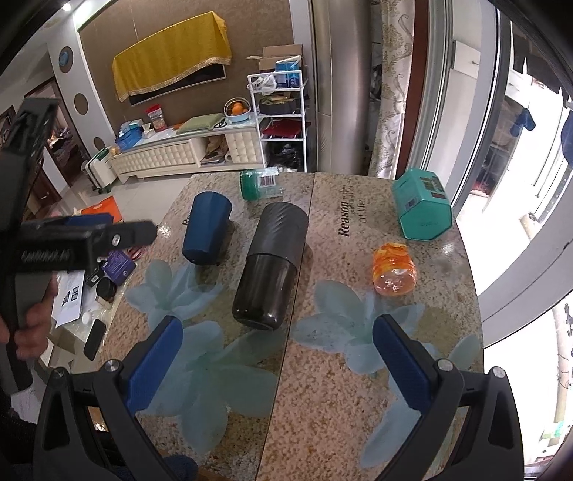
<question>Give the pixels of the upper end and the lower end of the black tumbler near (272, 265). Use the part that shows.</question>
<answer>(291, 203) and (252, 327)</answer>
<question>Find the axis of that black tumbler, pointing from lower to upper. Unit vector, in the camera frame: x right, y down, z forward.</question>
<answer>(0.25, -0.85, 0.46)</answer>
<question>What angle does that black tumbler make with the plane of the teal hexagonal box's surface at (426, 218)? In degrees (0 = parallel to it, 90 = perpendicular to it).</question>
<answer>79 deg</answer>
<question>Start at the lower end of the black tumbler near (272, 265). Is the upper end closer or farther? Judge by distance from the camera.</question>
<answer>Farther</answer>
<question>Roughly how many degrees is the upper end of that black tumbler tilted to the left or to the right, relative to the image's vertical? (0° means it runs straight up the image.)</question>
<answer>To the right by 17 deg</answer>
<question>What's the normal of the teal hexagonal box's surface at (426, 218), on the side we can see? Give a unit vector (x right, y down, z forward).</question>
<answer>(-0.15, 0.78, -0.60)</answer>
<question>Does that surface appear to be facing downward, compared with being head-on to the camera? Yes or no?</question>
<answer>Yes</answer>
